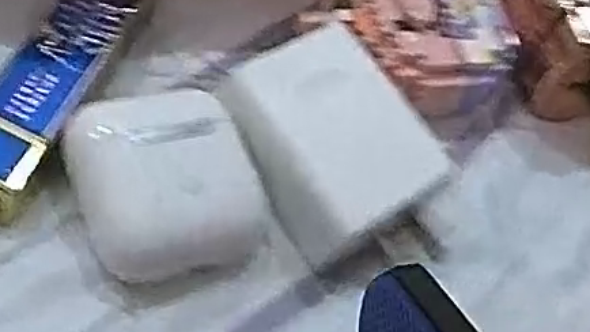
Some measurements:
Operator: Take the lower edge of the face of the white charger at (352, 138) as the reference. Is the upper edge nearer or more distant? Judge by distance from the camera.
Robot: More distant
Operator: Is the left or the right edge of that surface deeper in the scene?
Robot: The right edge
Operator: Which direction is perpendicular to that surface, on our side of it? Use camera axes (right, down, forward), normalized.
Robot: x=0.35, y=-0.45, z=-0.82
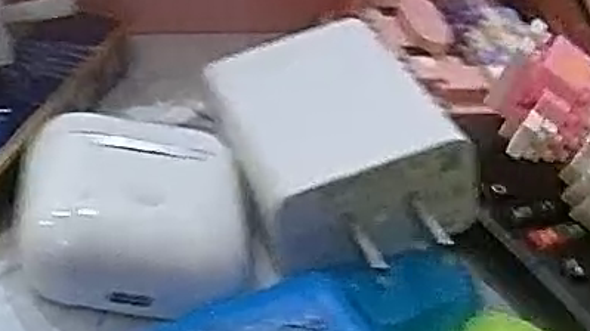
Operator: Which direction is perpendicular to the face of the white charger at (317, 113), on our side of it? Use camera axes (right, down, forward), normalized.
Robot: x=-0.17, y=-0.75, z=-0.64
